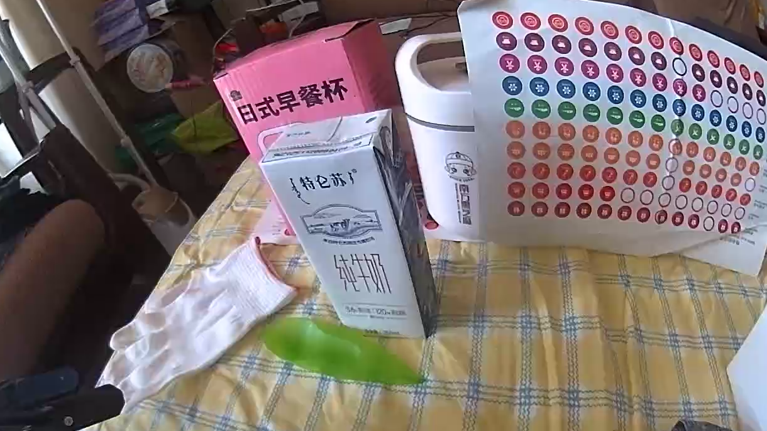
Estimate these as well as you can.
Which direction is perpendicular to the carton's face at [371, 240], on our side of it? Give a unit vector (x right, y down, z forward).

(-0.22, 0.62, -0.75)

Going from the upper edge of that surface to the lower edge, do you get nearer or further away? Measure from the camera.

Further away.

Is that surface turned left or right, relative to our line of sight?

Left.

